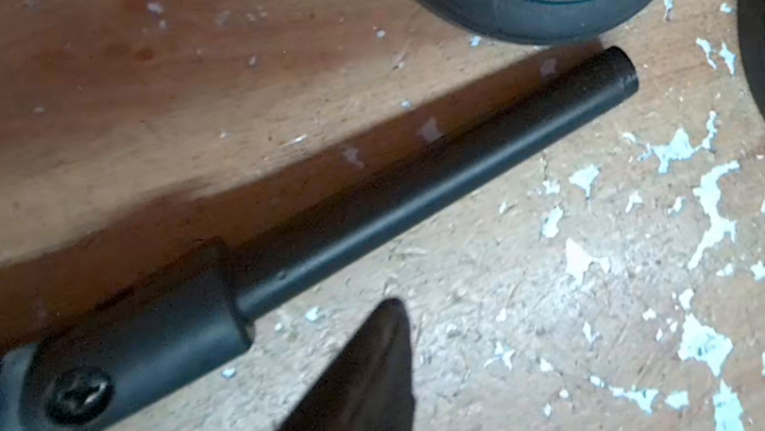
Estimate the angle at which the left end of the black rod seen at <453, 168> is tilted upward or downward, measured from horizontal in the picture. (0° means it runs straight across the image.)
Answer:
29 degrees downward
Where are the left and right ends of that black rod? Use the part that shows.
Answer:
<232, 293> and <633, 66>
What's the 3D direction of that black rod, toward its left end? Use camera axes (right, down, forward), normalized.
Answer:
[-0.90, 0.44, -0.04]
